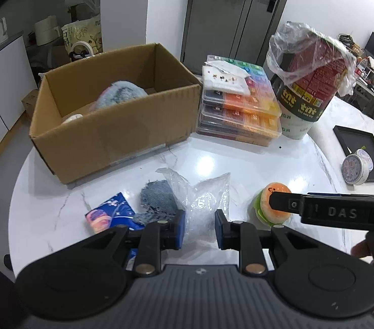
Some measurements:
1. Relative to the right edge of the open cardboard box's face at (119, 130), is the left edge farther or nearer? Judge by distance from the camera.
nearer
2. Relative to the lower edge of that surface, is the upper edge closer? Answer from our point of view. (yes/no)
yes
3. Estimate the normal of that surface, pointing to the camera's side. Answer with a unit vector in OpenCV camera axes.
x=0.48, y=0.69, z=-0.54
